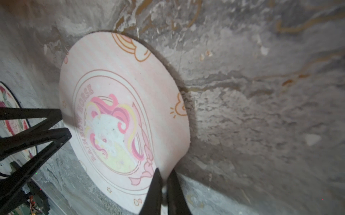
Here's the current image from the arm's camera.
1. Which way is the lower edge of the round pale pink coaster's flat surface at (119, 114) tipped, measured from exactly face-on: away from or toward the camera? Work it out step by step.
Normal (right, down, forward): x=-0.40, y=0.26, z=-0.88
Result: Away.
